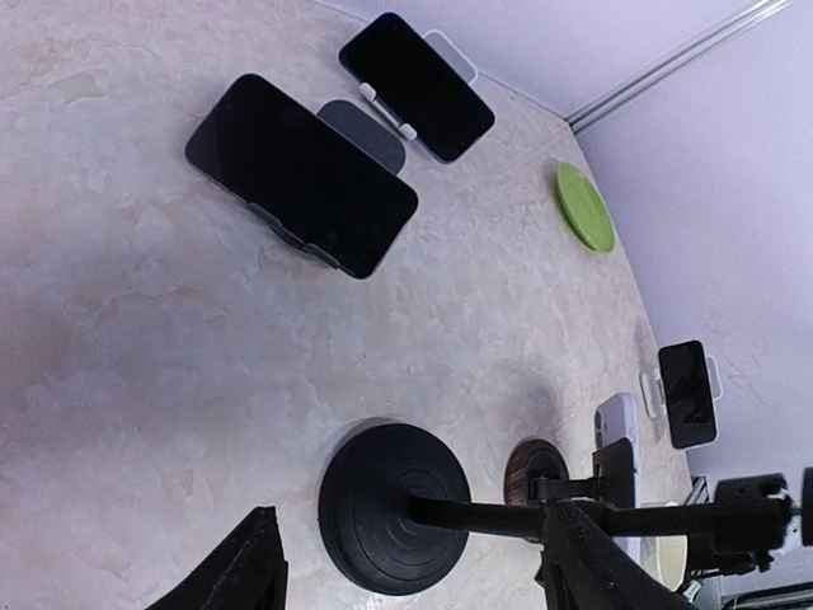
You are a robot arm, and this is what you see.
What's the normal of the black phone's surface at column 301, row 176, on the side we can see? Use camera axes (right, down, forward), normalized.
[0.35, 0.14, -0.93]
